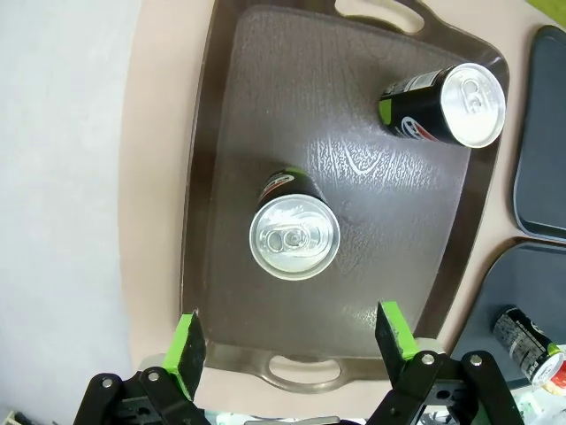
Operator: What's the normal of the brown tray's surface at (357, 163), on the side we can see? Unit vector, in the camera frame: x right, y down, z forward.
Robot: x=0.01, y=0.28, z=-0.96
